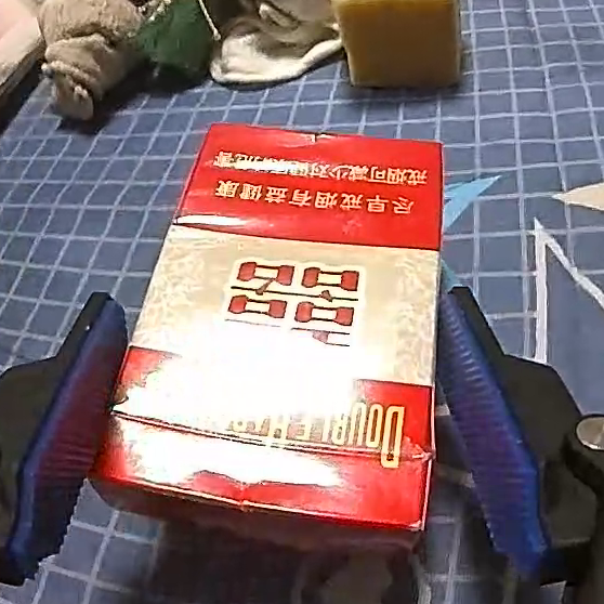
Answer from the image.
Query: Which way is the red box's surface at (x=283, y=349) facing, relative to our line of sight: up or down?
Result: Up
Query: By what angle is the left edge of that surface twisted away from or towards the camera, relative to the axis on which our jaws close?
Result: Away from the camera by 3 degrees
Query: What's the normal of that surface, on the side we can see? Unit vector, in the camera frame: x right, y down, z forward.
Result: (-0.02, -0.55, -0.84)
